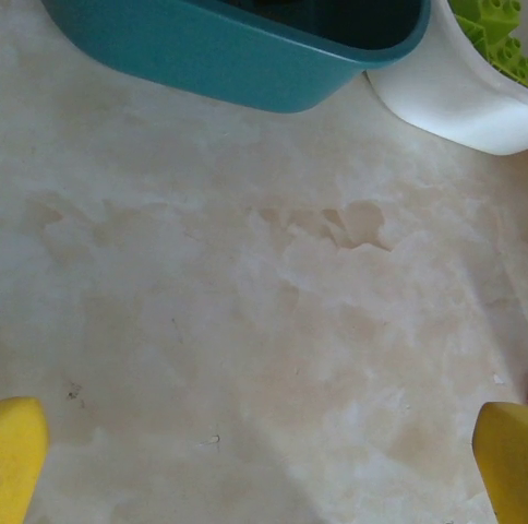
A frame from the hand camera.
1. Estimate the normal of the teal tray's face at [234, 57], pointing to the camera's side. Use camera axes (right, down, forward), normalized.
(-0.07, 1.00, -0.04)
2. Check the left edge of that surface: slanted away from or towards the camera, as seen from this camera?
away
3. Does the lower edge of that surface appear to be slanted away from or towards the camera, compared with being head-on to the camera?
away
